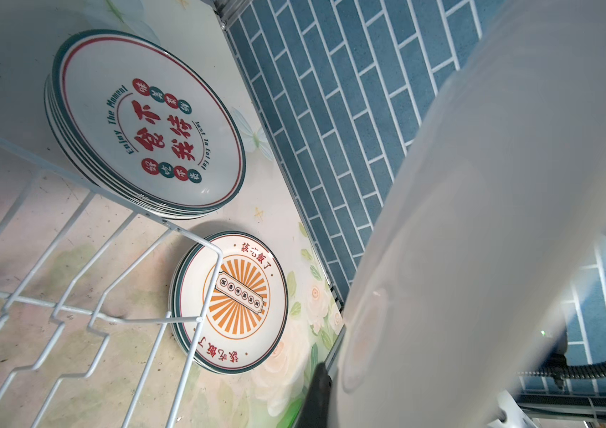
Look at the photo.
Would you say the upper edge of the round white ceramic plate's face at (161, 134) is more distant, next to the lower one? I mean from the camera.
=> yep
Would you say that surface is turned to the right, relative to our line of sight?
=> yep
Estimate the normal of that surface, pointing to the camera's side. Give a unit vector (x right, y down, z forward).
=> [0.77, -0.32, -0.56]
